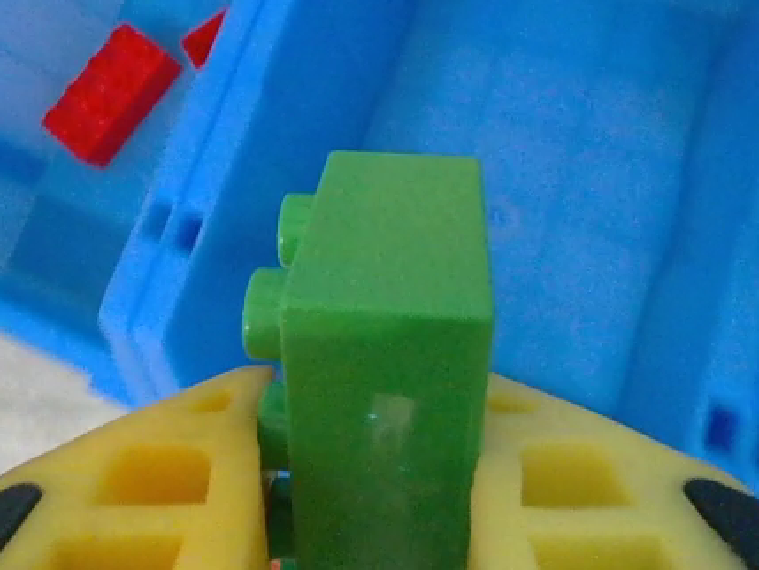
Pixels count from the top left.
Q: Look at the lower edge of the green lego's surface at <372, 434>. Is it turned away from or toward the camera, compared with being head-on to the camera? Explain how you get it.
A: Normal (right, down, forward): (-0.07, 0.56, -0.82)
Result: away from the camera
